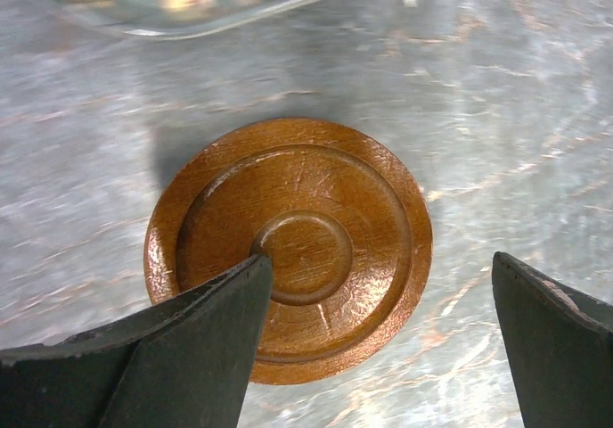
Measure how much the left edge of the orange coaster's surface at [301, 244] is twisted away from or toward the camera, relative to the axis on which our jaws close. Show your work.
Normal (right, down, forward): [0.06, 0.22, -0.97]
Line between the fingertips: [0.98, -0.01, -0.19]
Result: 15° toward the camera.
